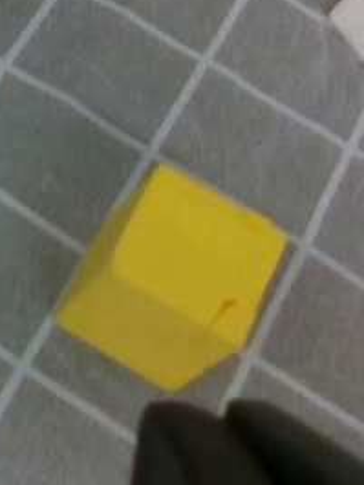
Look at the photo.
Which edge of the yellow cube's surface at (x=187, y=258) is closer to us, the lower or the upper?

Lower.

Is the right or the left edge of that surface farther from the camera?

Right.

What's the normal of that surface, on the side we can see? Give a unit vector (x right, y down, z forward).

(0.46, -0.38, -0.80)

